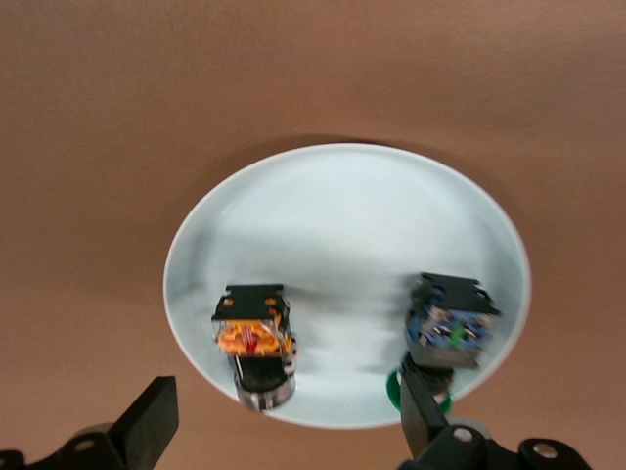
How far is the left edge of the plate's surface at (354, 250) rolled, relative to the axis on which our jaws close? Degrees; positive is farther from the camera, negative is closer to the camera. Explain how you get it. Normal (right, down, forward): (-0.04, 0.50, -0.86)
Line between the fingertips: (1.00, -0.02, -0.01)
Result: 2
